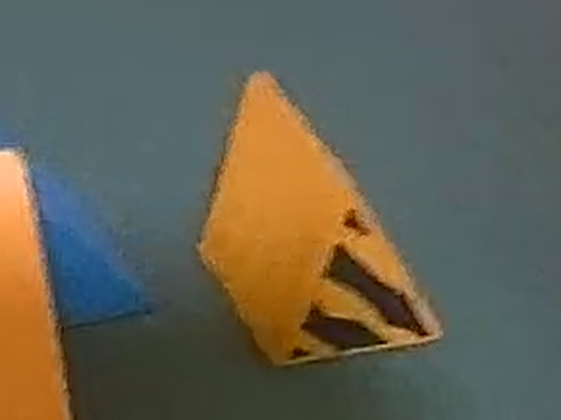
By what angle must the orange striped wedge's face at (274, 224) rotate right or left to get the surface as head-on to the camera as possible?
turn it right by 53 degrees
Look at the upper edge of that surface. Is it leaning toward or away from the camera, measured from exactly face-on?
toward the camera
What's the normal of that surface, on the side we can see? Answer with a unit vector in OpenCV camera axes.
x=-0.79, y=0.12, z=-0.60
